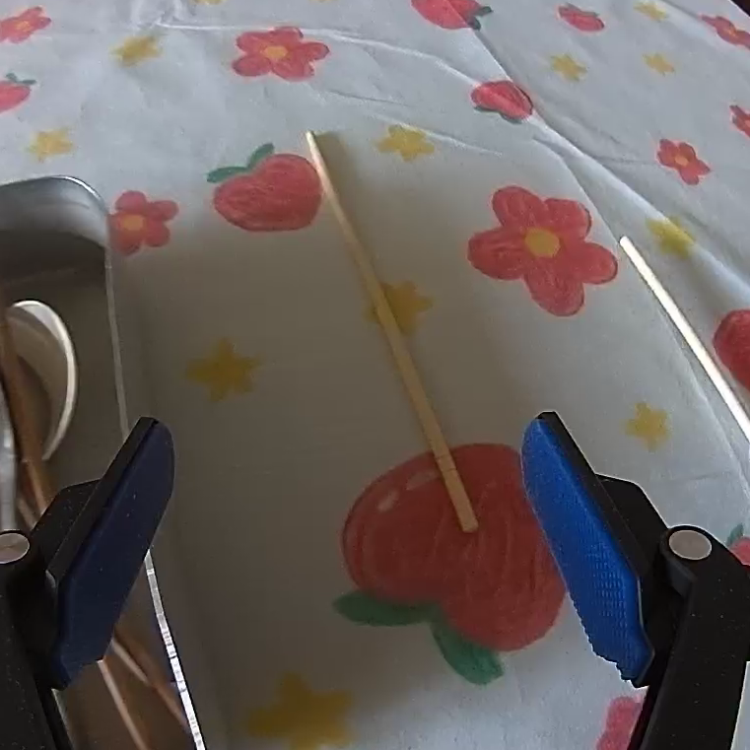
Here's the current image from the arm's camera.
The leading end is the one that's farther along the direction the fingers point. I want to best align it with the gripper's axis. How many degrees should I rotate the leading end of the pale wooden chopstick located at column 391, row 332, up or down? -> Turn it 41° down
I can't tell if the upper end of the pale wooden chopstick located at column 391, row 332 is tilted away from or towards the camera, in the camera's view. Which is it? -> Away
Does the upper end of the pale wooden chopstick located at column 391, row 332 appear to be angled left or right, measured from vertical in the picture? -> Left
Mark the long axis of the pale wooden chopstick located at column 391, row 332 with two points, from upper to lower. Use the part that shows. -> column 306, row 132 and column 474, row 531
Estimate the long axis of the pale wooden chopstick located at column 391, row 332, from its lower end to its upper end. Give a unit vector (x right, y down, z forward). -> [-0.34, -0.87, 0.36]
